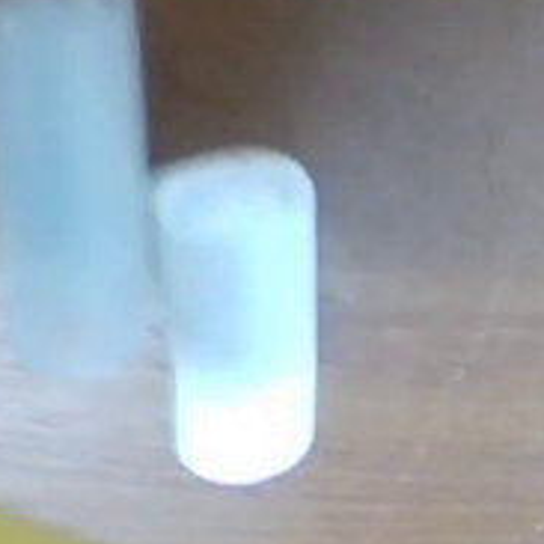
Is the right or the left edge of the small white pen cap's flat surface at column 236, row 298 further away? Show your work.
Normal (right, down, forward): x=0.21, y=0.55, z=-0.81
Result: The right edge
